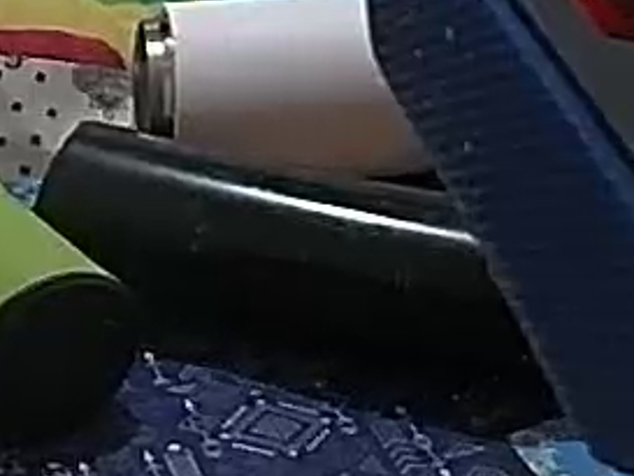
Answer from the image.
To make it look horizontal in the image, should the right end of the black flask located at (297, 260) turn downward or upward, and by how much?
turn it 18 deg up

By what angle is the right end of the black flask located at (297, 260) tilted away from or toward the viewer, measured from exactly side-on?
14 deg toward

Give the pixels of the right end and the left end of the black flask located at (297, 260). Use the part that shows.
(549, 334) and (47, 171)

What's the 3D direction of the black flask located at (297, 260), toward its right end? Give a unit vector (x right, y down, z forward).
[0.91, 0.33, -0.23]

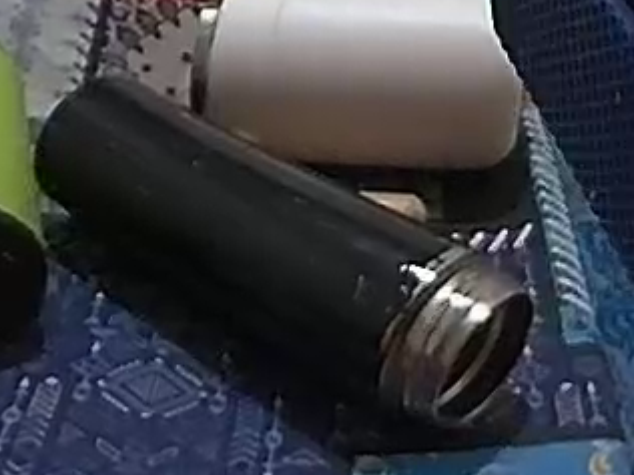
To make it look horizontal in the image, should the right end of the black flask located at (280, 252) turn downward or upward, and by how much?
turn it 29 deg up

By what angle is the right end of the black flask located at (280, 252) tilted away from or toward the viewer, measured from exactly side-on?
35 deg toward

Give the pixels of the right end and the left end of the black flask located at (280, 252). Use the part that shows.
(517, 372) and (48, 117)

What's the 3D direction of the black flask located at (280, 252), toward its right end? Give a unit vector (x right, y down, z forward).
[0.73, 0.42, -0.54]

